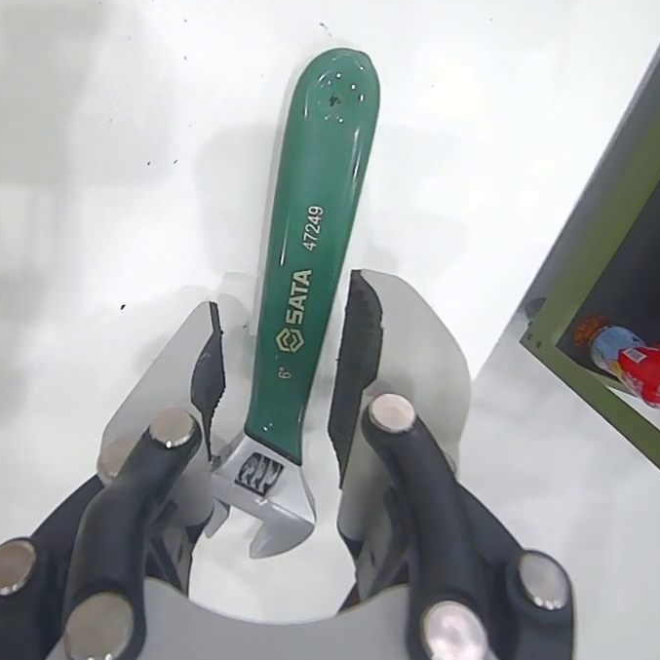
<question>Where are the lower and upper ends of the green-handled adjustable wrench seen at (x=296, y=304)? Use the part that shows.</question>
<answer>(x=246, y=555) and (x=344, y=48)</answer>
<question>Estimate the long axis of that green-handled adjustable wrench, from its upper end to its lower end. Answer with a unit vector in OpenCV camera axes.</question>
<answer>[-0.21, 0.90, 0.39]</answer>
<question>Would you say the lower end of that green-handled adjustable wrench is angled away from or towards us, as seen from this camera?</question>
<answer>Away.</answer>
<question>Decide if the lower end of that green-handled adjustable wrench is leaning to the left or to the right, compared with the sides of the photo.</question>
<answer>Left.</answer>
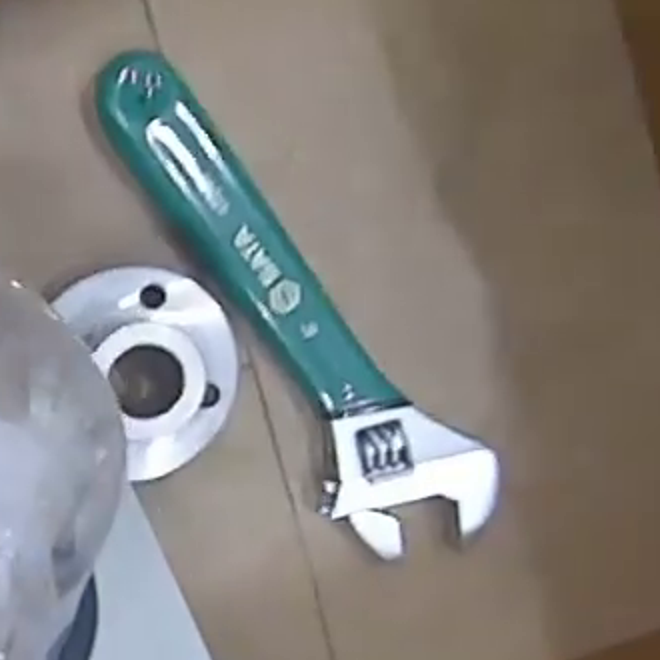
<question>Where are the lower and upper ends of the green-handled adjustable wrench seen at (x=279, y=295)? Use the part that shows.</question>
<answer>(x=453, y=544) and (x=109, y=62)</answer>
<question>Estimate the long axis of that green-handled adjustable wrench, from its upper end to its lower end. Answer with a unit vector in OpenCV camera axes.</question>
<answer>[0.53, 0.81, 0.26]</answer>
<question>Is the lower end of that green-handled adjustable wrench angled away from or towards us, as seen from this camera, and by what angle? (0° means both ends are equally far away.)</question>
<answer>13 degrees away.</answer>
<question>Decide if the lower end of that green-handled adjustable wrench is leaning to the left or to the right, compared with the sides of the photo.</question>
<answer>Right.</answer>
